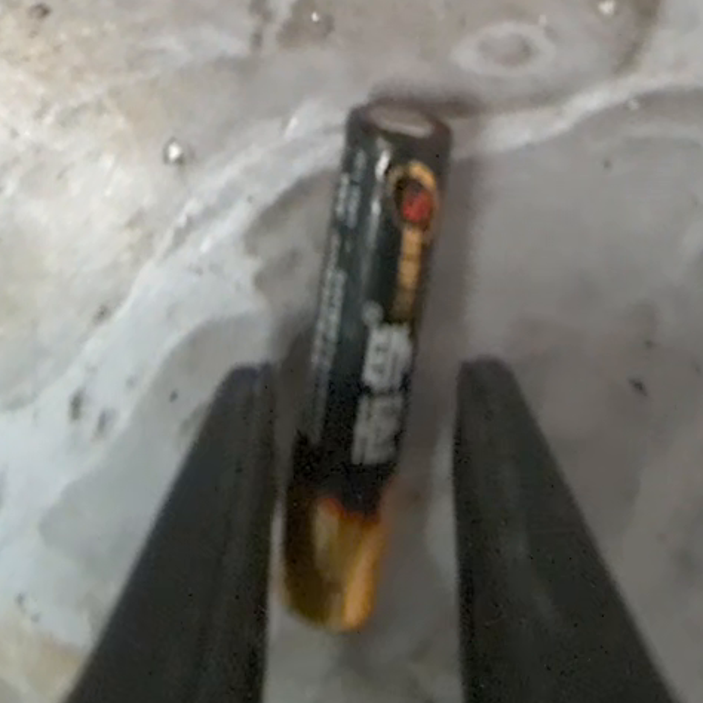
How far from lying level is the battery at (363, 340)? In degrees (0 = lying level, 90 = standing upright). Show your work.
Ends: upper (399, 101); lower (319, 627)
Axis, lower to upper (right, down, forward): (0.15, -0.88, -0.45)
Up: (-0.06, 0.44, -0.90)
Result: 1 degree
